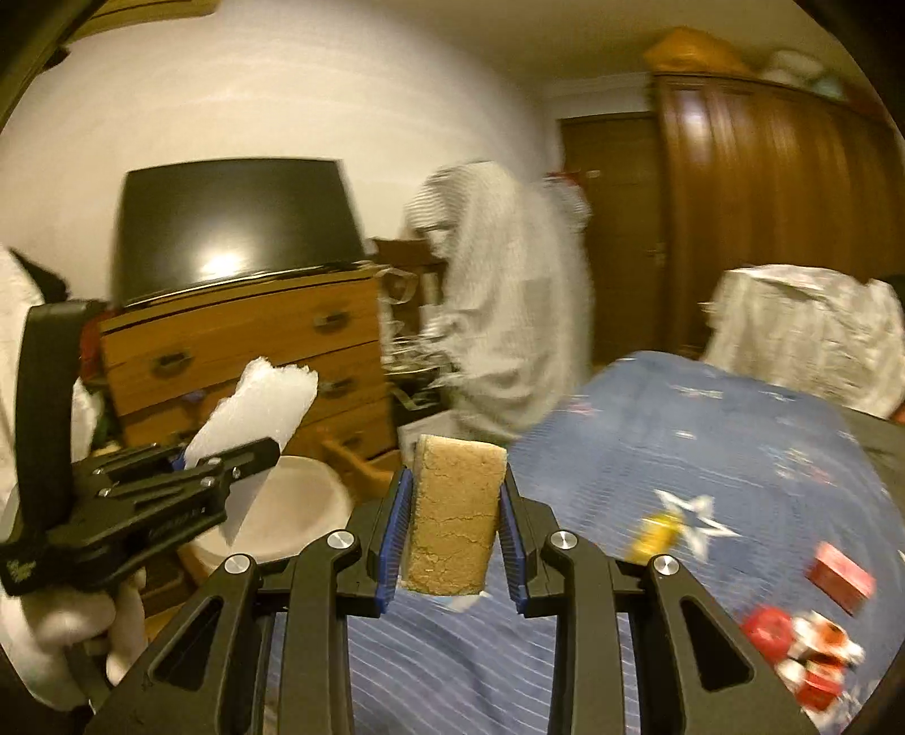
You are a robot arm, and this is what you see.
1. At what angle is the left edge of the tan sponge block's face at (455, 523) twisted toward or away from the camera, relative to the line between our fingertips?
toward the camera by 6°
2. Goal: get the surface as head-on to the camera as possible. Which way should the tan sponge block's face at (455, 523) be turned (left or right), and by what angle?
turn it left by 6°
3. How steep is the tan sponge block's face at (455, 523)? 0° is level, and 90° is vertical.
57°
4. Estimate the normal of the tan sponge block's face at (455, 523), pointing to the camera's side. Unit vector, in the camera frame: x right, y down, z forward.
x=0.10, y=-0.23, z=-0.97
